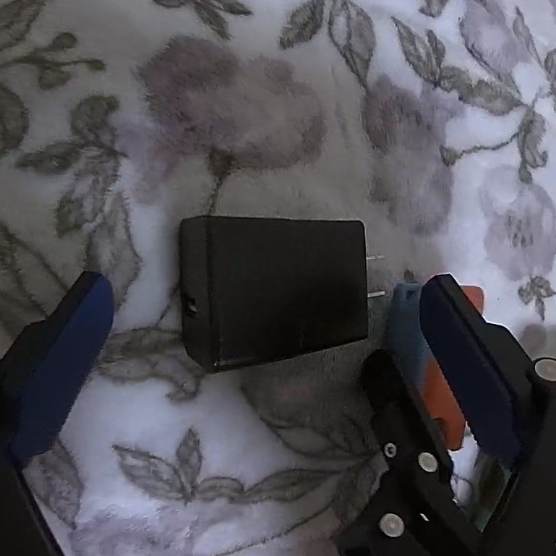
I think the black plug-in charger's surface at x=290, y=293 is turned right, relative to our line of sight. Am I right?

Yep

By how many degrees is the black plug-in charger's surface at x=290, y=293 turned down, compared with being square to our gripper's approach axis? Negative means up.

-28

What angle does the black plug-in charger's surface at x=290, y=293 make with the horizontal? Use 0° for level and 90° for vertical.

1°

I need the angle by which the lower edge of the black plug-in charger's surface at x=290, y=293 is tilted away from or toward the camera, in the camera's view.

5° away from the camera

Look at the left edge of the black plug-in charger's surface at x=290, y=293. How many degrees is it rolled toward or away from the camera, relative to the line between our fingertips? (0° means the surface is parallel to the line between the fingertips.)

21° toward the camera

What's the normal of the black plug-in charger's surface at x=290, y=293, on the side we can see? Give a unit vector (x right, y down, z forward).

[0.41, 0.06, -0.91]

